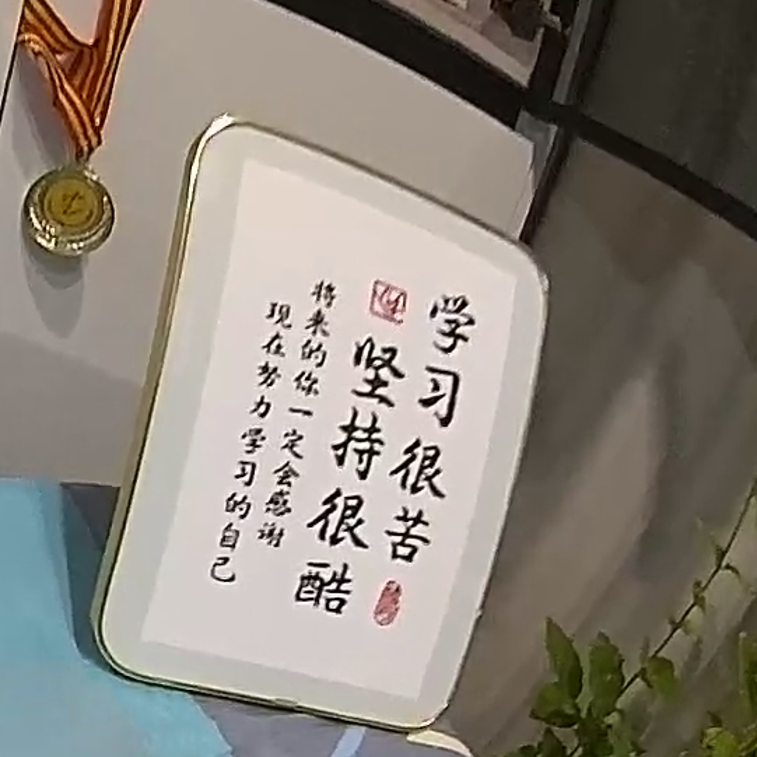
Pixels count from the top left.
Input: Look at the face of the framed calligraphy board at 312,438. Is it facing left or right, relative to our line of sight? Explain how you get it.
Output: Normal (right, down, forward): x=0.52, y=0.01, z=-0.86
Result: right
